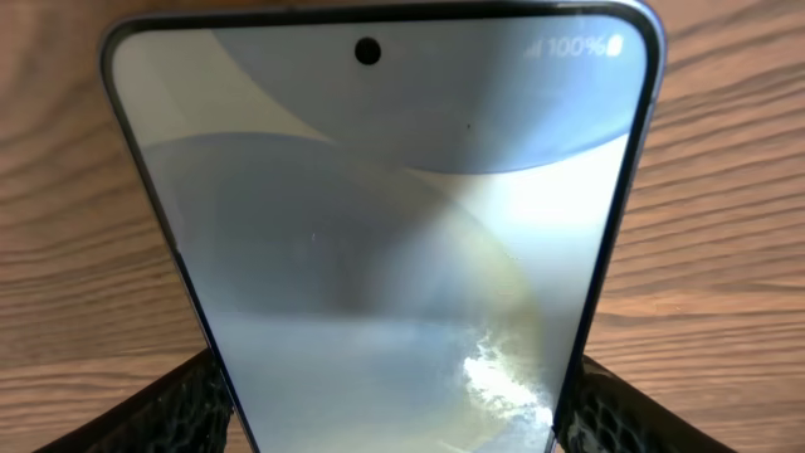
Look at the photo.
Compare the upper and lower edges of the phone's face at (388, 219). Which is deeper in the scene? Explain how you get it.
Normal (right, down, forward): [-0.04, 0.44, -0.89]
Result: lower
